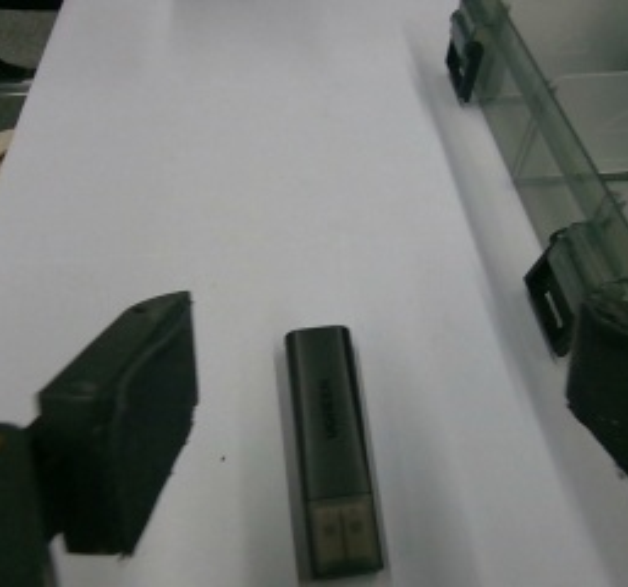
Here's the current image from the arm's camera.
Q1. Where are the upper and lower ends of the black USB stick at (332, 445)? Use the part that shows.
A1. (321, 328) and (343, 575)

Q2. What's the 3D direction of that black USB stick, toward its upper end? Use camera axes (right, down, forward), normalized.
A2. [-0.07, -0.83, 0.55]

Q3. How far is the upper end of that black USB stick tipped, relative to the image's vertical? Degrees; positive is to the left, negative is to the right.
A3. 5

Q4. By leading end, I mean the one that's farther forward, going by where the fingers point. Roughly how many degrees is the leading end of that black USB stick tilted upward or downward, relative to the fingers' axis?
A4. 38° up

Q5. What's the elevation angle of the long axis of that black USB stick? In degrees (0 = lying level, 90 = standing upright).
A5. 1°

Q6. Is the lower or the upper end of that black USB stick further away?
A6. upper

